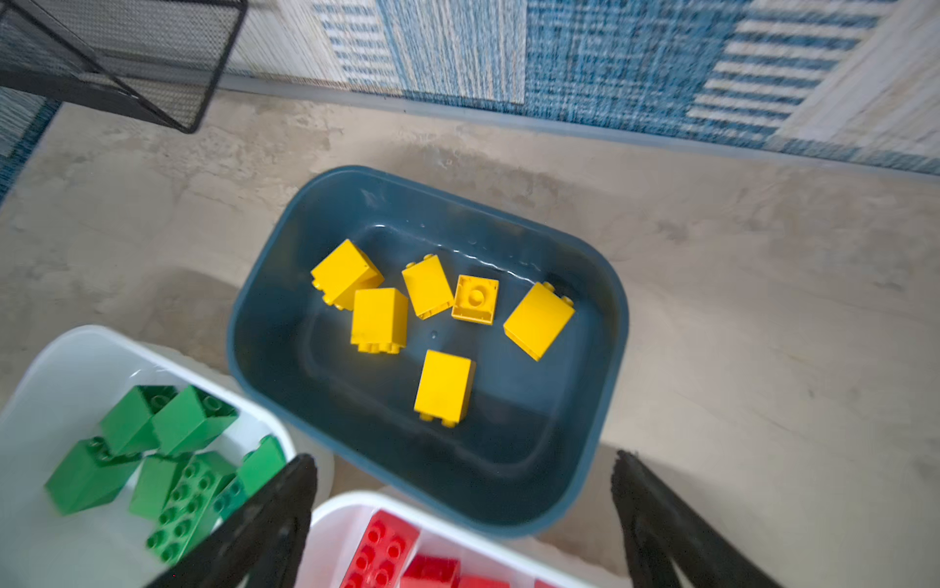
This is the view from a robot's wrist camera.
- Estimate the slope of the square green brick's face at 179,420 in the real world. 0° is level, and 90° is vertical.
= 3°
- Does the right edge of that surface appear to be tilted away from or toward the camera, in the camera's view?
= toward
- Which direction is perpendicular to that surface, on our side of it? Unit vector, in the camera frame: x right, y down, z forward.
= [-0.13, -0.22, -0.97]
